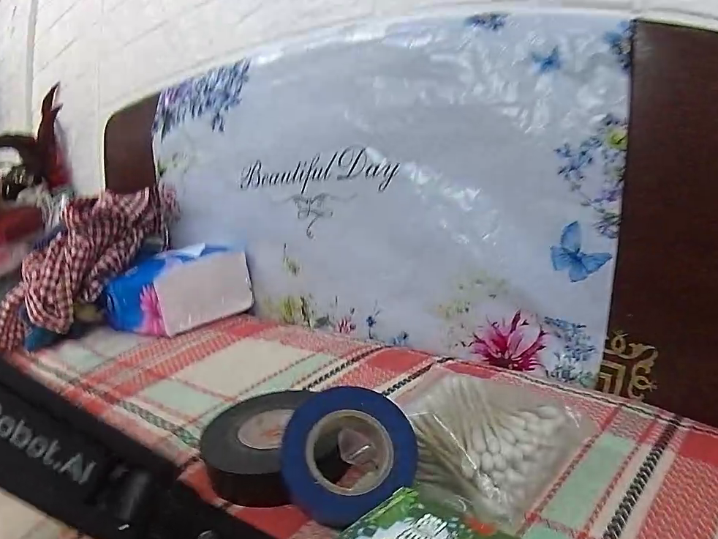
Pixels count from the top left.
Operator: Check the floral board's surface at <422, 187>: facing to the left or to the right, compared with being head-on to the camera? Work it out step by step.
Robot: Normal (right, down, forward): [-0.63, 0.16, -0.76]
Result: To the left
